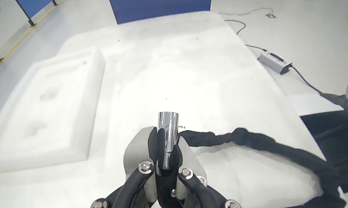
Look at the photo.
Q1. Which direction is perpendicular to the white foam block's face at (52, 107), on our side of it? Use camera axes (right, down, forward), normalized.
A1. (-0.10, -0.69, -0.72)

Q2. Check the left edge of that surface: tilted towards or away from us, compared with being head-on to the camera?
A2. away

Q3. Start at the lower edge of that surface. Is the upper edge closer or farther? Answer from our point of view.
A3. farther

